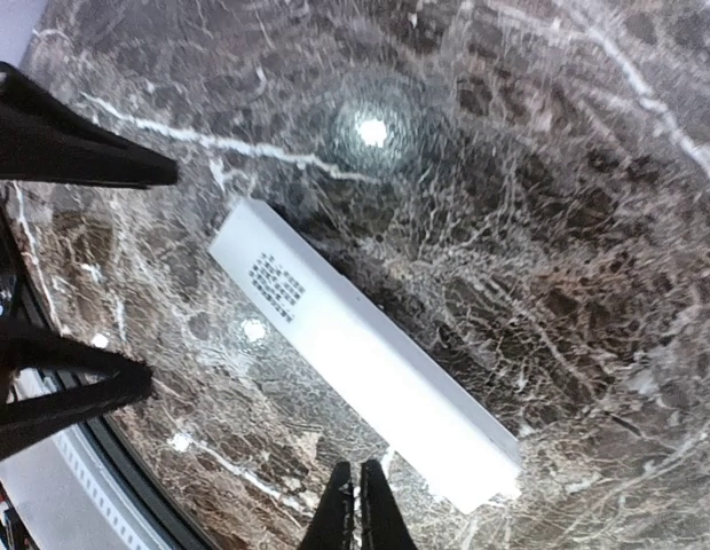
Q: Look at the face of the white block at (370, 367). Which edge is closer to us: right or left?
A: The right edge.
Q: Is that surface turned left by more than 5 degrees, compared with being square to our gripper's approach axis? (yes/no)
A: Yes.
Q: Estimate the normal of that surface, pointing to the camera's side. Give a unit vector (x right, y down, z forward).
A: x=-0.37, y=0.03, z=-0.93
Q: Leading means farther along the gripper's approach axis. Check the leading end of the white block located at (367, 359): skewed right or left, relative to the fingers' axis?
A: Left.
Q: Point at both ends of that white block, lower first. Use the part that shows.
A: (509, 500) and (231, 212)
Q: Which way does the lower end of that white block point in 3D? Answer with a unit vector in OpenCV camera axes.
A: x=0.68, y=0.68, z=-0.25
